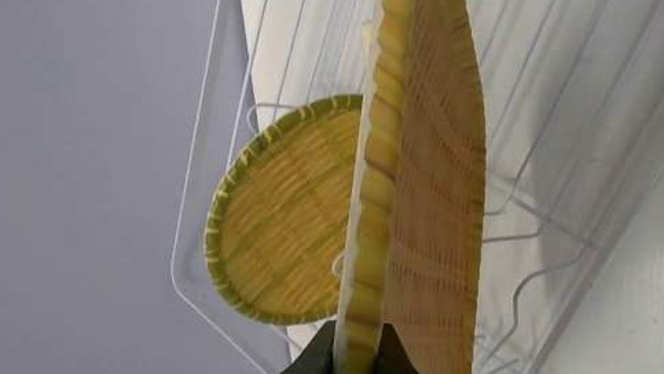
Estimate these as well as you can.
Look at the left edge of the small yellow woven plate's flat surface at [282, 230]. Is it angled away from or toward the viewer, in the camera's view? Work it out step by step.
Normal (right, down, forward): x=0.49, y=0.45, z=-0.75
Result: Toward
